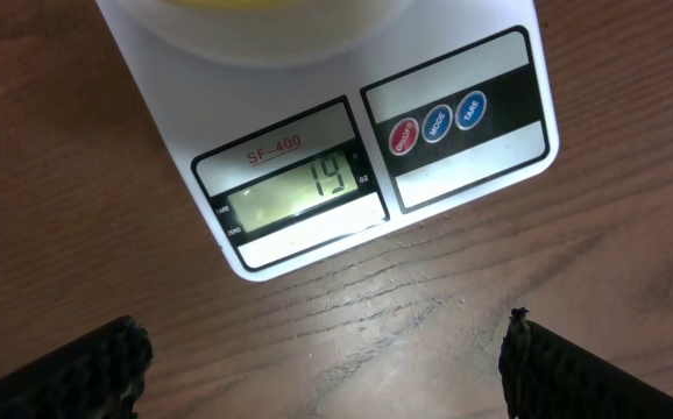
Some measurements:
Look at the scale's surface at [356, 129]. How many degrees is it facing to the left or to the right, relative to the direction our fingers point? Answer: to the right by 4°
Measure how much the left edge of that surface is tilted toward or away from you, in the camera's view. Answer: toward me by 8°
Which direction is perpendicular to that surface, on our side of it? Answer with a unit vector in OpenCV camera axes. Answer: (0.08, 0.30, -0.95)
